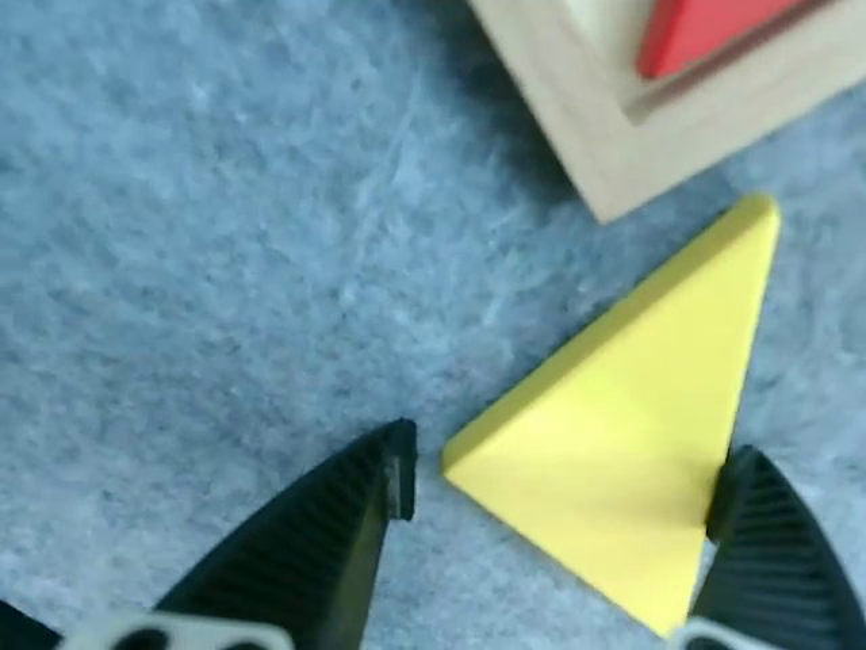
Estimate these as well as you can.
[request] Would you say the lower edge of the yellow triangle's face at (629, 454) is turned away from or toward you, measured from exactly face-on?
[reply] away from me
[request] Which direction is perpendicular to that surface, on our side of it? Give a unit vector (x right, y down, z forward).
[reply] (-0.03, 0.45, -0.89)
